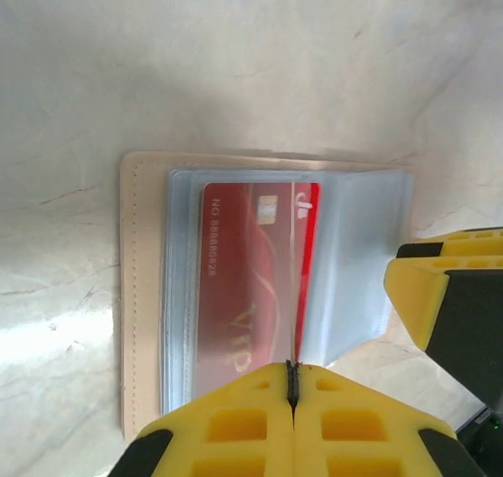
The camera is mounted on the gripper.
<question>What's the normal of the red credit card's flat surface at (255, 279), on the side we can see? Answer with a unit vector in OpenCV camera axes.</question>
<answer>x=0.56, y=0.25, z=-0.79</answer>
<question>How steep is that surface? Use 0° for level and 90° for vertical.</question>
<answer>2°</answer>
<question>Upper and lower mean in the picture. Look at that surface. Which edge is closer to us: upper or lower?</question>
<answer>upper</answer>
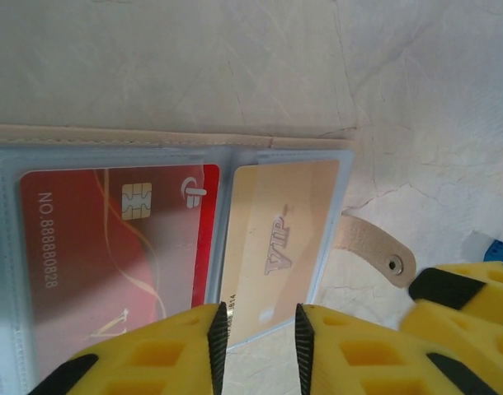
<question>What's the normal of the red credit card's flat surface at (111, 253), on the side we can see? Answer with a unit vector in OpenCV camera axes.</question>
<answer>x=0.58, y=0.36, z=-0.74</answer>
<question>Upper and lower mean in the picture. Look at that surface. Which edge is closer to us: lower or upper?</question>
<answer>upper</answer>
